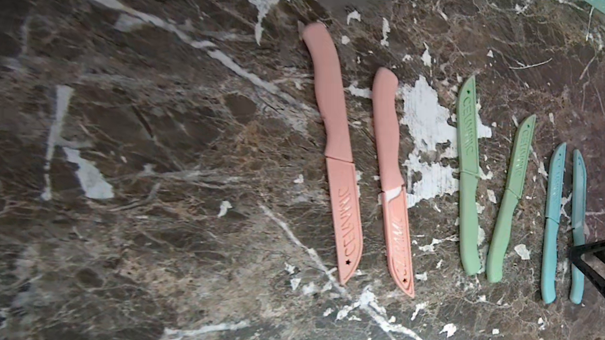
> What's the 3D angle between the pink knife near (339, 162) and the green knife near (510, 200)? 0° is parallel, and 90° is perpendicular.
25°.
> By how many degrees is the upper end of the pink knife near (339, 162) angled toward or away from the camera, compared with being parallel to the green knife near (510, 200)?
Toward the camera by 8°.
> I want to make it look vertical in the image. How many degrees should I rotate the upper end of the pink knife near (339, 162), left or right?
Turn it right by 8°.
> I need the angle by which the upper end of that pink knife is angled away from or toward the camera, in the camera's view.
Away from the camera by 5°.
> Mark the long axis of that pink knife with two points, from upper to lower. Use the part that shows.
(320, 22) and (355, 282)
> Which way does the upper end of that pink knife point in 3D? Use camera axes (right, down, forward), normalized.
[-0.10, -0.99, 0.07]
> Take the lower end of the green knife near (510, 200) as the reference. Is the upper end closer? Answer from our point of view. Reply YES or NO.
NO
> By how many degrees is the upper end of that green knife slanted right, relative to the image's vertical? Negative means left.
13
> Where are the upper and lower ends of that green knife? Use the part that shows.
(530, 113) and (490, 282)
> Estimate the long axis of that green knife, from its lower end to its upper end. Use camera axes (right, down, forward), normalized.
[0.32, -0.93, 0.18]
